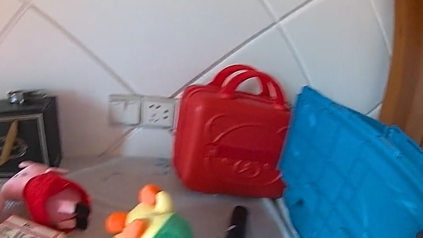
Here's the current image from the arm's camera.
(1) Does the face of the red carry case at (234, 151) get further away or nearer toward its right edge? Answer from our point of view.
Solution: further away
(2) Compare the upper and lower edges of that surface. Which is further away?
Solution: the lower edge
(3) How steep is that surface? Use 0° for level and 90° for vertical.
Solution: 87 degrees
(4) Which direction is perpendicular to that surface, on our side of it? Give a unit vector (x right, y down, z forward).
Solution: [0.25, 0.30, -0.92]
